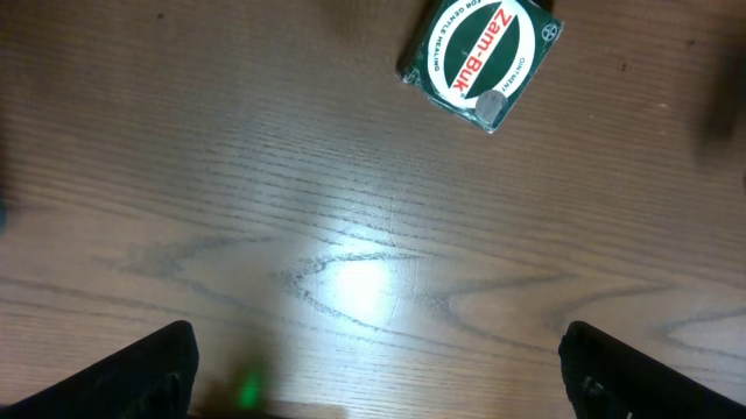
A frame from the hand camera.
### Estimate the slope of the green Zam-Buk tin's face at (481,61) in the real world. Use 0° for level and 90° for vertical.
3°

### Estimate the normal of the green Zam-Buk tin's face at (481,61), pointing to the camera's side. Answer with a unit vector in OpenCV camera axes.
(-0.01, 0.47, -0.88)

